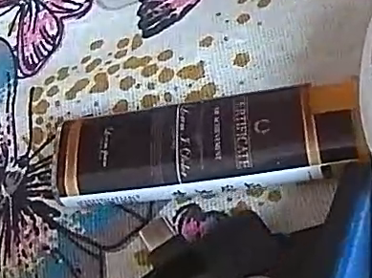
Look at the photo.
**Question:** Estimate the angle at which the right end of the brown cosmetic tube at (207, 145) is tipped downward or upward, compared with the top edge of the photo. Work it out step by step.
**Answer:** Ends: right (362, 121); left (54, 165)
Result: 8 degrees up

